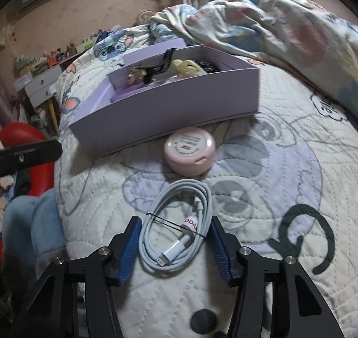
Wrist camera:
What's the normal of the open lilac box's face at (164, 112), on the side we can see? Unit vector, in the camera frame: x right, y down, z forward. (0.14, 0.73, -0.67)
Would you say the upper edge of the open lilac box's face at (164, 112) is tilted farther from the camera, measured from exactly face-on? No.
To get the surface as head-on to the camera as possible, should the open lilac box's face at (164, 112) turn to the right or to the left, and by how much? Turn it to the left by 5°.
